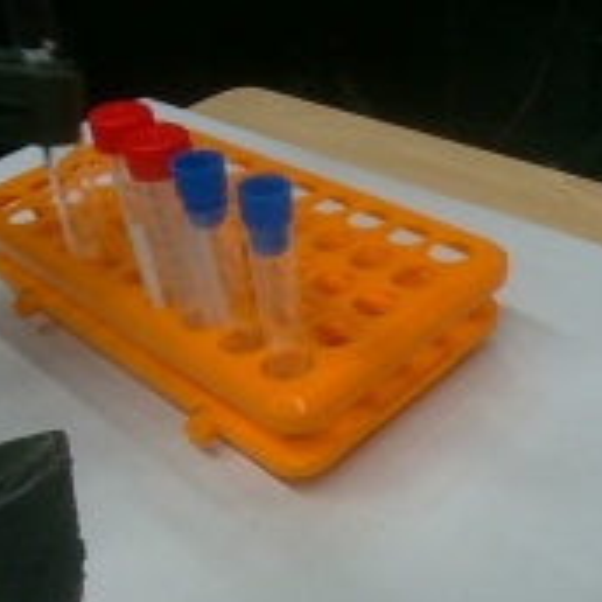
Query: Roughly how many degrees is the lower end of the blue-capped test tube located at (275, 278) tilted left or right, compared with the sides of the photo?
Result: 8 deg right
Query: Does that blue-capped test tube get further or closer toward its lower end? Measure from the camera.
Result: Further
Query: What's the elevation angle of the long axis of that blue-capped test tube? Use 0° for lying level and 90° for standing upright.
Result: 87 deg
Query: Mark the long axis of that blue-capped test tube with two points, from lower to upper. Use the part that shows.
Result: (289, 377) and (260, 175)
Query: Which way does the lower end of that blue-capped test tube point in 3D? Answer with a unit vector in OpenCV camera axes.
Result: x=0.09, y=0.80, z=0.59
